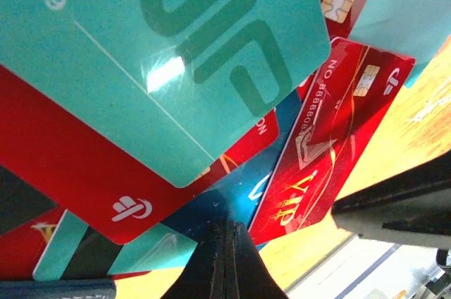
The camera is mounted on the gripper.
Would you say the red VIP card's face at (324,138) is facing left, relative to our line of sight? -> no
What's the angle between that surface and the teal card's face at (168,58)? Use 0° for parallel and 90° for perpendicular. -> 2°
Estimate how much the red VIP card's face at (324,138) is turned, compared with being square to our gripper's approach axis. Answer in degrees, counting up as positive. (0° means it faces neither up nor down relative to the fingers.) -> -11
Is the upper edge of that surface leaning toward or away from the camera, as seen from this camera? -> toward the camera
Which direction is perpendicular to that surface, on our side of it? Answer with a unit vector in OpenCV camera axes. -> x=0.52, y=0.54, z=-0.66
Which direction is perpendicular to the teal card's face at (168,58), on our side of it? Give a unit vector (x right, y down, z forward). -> x=0.49, y=0.54, z=-0.68
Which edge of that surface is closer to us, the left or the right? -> the left edge
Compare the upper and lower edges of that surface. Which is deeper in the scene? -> the lower edge
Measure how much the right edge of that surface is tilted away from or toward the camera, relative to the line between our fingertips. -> away from the camera by 30°
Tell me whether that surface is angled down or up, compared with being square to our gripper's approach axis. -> down
